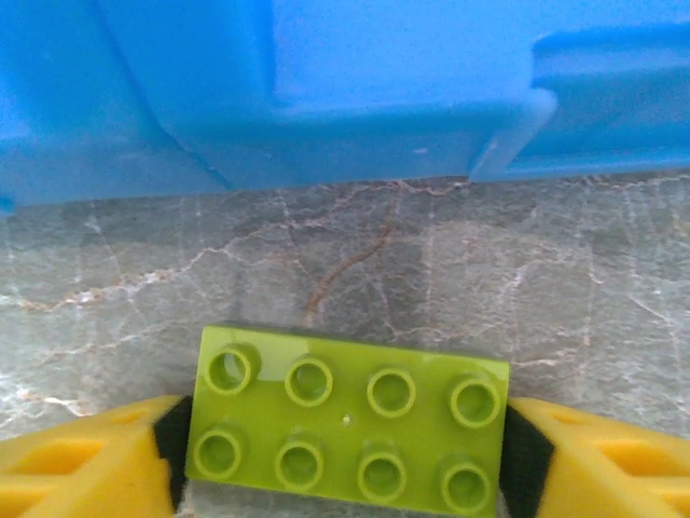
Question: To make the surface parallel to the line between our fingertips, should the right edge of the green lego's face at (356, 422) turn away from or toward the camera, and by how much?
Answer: turn it away from the camera by 1°

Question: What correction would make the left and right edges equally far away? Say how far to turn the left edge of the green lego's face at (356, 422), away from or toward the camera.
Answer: turn it toward the camera by 1°

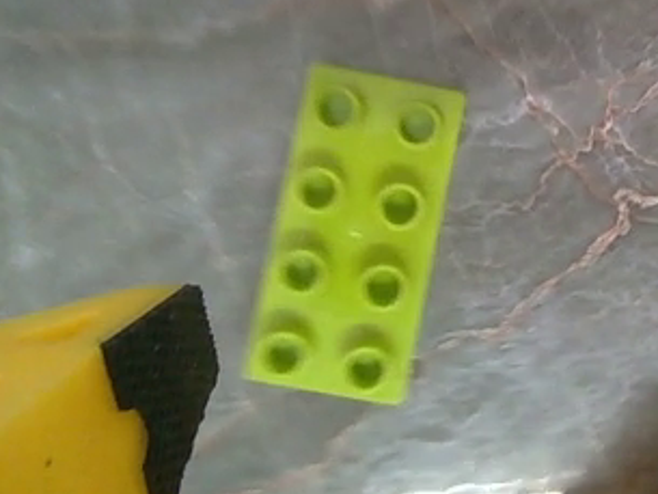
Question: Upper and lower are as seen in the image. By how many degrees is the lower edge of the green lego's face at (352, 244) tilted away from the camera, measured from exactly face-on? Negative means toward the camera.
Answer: 12

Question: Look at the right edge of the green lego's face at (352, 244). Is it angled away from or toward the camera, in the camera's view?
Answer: toward

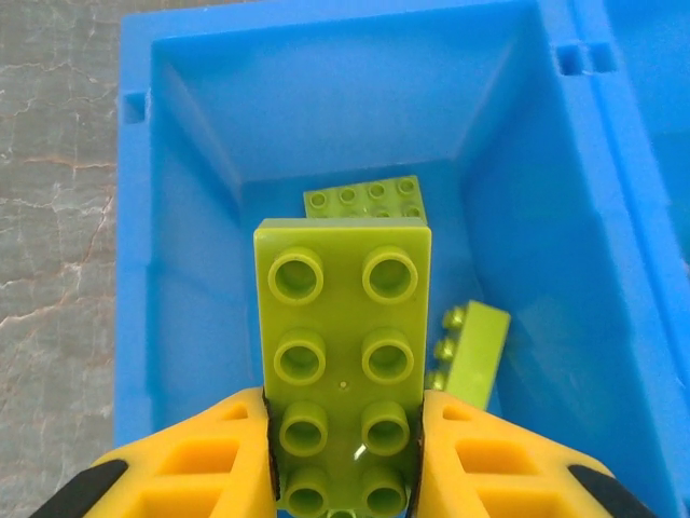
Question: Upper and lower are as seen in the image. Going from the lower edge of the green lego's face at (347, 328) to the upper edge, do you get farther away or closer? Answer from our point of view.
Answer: closer

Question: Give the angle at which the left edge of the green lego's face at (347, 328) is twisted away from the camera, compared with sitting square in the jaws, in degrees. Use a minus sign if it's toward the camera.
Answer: -1

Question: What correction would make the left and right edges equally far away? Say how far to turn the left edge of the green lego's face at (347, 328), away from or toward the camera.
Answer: turn it away from the camera by 1°

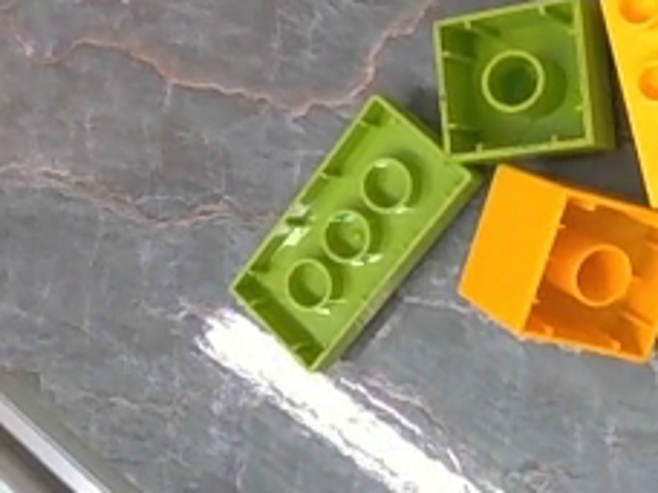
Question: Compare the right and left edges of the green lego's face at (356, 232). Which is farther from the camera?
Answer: left

